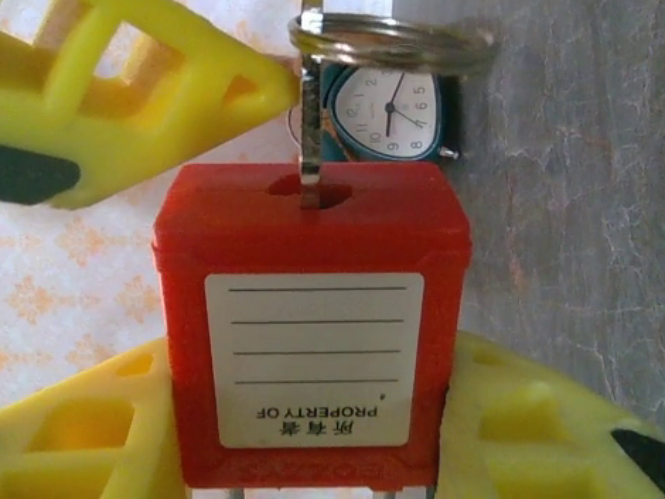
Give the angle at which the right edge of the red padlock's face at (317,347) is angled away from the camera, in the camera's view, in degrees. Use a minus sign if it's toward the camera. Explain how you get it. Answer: Normal (right, down, forward): (0.03, 0.49, -0.87)
Result: 0
